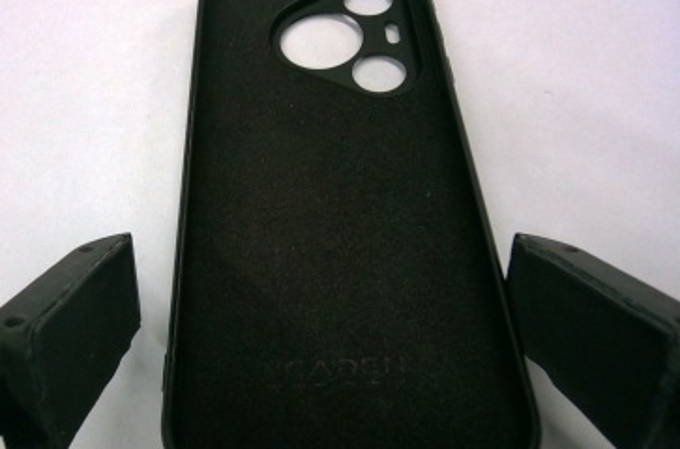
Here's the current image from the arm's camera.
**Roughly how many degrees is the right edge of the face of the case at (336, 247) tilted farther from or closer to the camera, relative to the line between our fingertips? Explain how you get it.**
Normal (right, down, forward): x=0.06, y=-0.41, z=-0.91
Line between the fingertips: x=0.99, y=0.01, z=0.15
Result: 4° closer

